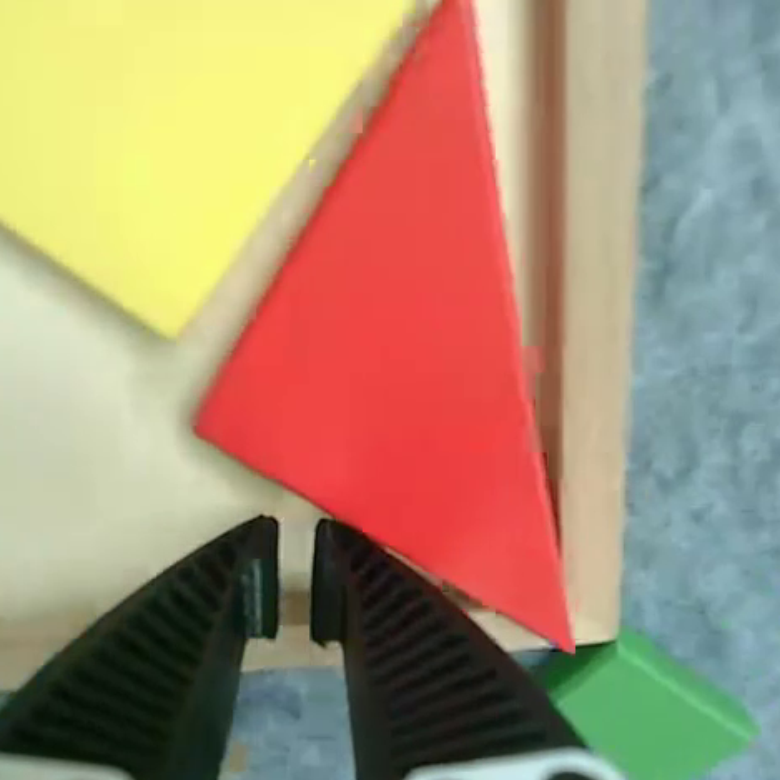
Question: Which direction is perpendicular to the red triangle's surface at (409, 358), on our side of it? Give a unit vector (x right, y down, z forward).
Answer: (-0.01, 0.42, -0.91)

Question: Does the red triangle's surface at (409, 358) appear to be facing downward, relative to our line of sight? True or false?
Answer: true

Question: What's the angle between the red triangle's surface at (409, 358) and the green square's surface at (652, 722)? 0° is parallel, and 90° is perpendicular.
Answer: 2°

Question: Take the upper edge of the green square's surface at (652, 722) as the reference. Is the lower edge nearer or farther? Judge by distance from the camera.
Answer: farther

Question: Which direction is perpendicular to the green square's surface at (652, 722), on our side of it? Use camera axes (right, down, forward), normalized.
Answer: (0.02, 0.44, -0.90)

